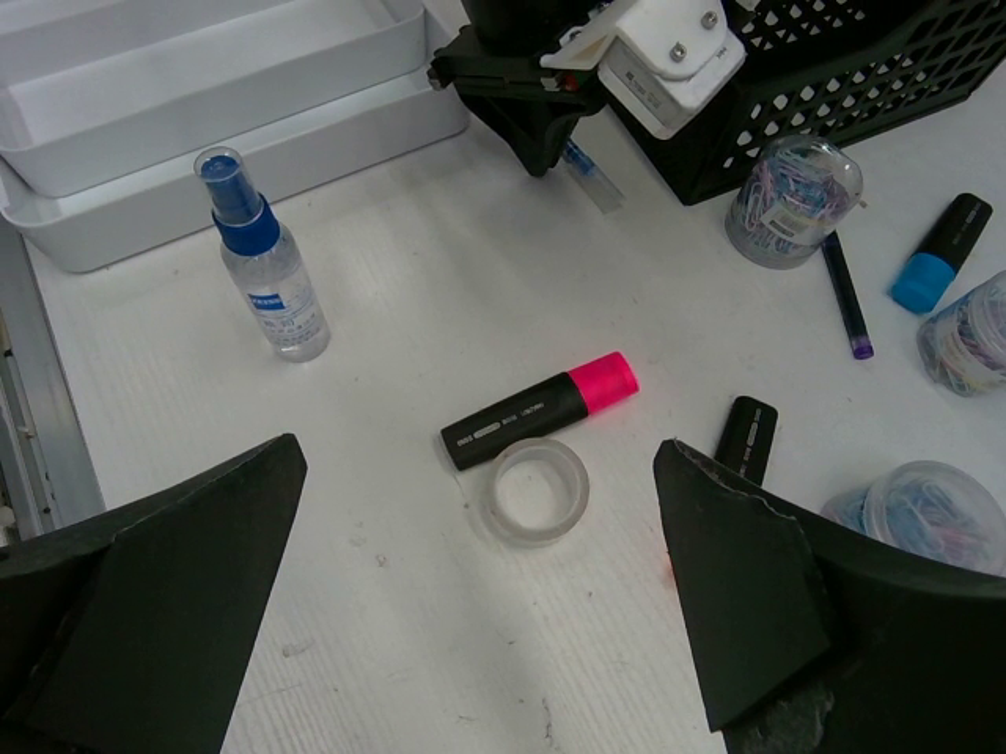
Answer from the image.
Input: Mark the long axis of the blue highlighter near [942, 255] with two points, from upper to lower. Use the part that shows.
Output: [981, 197] and [906, 308]
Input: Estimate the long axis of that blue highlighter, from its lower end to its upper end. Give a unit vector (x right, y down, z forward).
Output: x=0.66, y=-0.65, z=0.37
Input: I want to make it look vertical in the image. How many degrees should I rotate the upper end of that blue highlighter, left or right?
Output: turn it 34° left
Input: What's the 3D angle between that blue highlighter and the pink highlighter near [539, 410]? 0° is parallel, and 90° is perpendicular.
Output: 23°
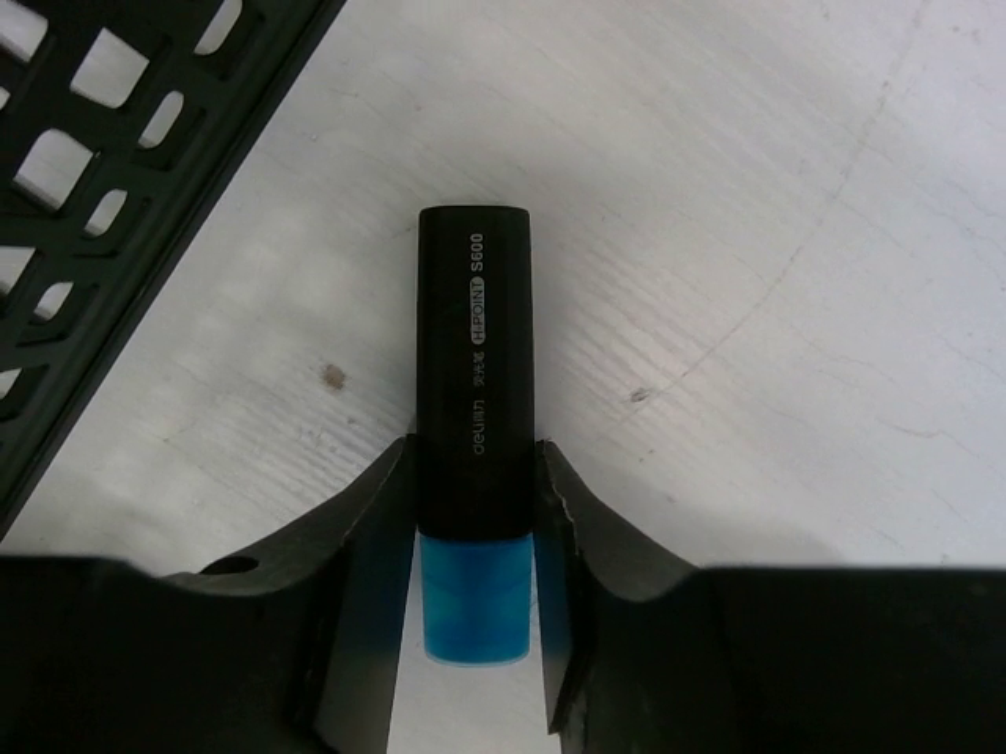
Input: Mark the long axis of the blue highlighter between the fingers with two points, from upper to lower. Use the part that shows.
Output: [476, 206] and [471, 665]
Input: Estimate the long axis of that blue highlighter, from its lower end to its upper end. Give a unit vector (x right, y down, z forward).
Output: x=0.02, y=-1.00, z=-0.09
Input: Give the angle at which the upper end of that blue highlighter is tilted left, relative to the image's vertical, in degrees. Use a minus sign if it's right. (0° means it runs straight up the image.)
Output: -1
